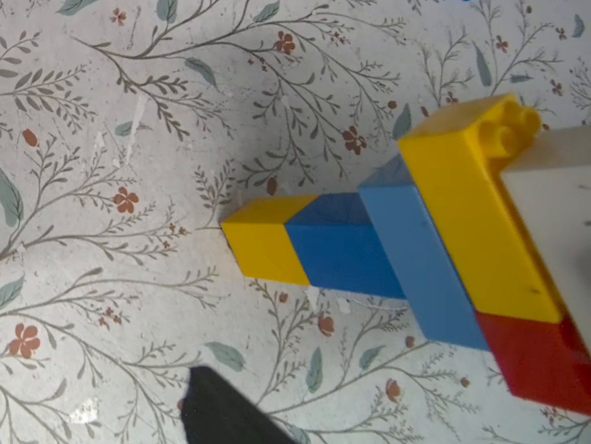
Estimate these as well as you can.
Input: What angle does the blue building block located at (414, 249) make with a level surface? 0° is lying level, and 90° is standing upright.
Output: 1 degree
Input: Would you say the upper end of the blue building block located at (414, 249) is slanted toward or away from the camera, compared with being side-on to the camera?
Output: toward the camera
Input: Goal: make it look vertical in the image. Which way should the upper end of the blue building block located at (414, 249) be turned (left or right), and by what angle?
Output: turn it 25 degrees right
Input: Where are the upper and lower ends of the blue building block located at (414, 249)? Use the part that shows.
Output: (373, 162) and (461, 350)
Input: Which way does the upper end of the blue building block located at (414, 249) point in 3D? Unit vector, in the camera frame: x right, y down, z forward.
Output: x=-0.32, y=-0.90, z=-0.31
